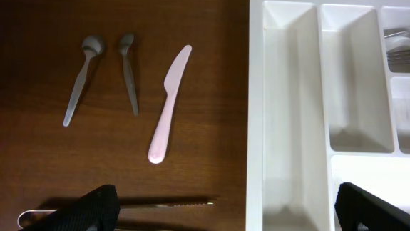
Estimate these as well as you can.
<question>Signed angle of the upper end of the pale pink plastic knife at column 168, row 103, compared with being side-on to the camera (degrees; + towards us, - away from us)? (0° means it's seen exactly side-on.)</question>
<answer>-16</answer>
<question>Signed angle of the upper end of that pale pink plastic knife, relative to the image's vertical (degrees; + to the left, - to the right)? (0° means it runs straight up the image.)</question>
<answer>-13</answer>
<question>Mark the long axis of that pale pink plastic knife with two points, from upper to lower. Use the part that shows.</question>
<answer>column 183, row 43 and column 154, row 163</answer>
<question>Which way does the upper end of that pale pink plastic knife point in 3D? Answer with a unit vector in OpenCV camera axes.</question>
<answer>x=0.18, y=-0.95, z=0.25</answer>
